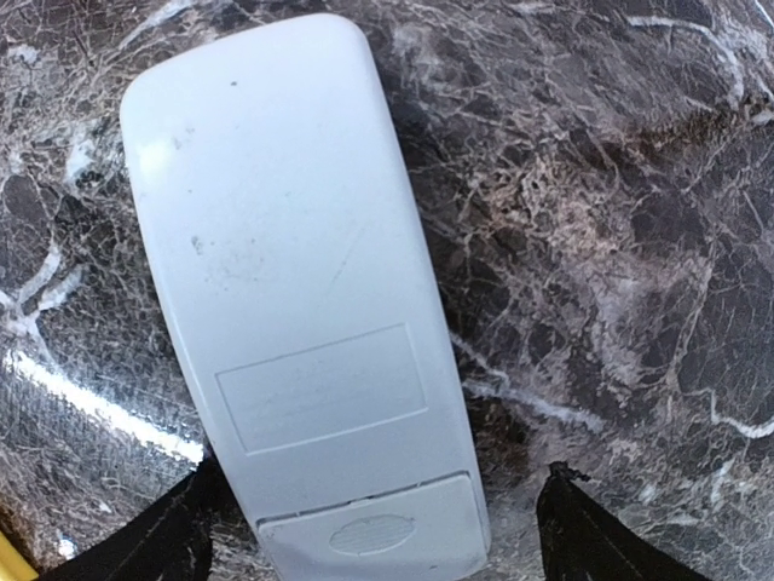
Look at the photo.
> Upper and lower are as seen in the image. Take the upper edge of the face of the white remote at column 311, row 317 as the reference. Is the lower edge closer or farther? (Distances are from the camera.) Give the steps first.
Normal (right, down, forward): (0.10, 0.10, -0.99)
Result: farther
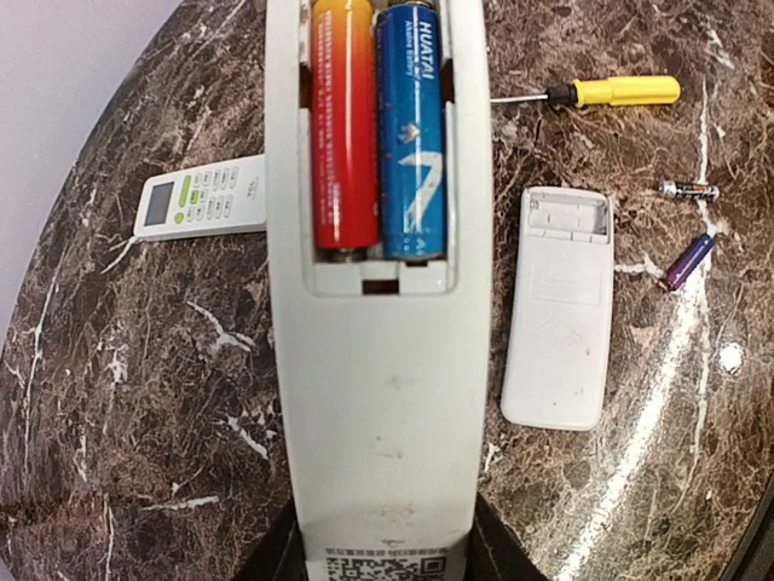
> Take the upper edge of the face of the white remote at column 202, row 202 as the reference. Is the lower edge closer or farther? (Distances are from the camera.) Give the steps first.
Normal (right, down, forward): (-0.25, -0.21, -0.95)
Result: closer
